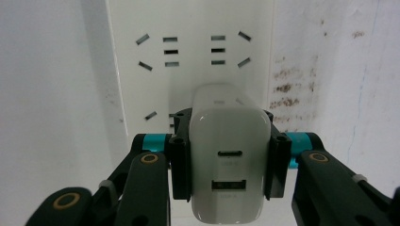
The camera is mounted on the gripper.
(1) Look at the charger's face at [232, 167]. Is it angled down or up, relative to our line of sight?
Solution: Down
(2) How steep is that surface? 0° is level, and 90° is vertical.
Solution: 3°
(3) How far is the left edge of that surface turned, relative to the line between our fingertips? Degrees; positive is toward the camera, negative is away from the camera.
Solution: 1
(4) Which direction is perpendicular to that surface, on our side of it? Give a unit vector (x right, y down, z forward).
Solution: x=0.03, y=0.26, z=-0.96
